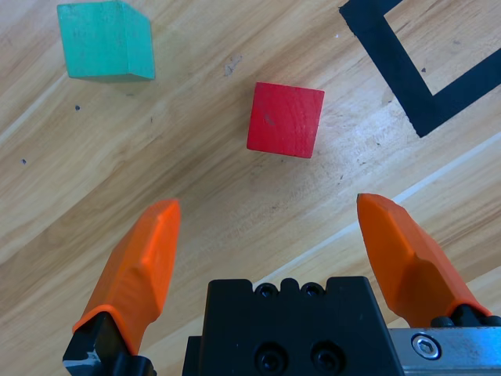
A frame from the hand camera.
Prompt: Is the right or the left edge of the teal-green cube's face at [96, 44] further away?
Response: Left.

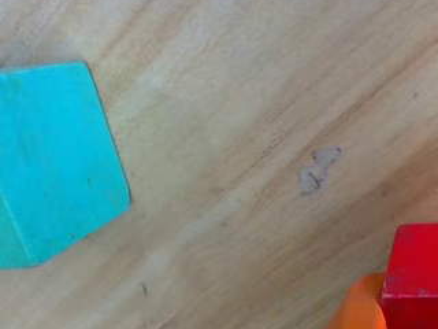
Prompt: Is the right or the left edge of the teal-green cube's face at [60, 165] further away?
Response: Right.

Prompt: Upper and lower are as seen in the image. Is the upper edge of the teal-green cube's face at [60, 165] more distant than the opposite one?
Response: Yep.

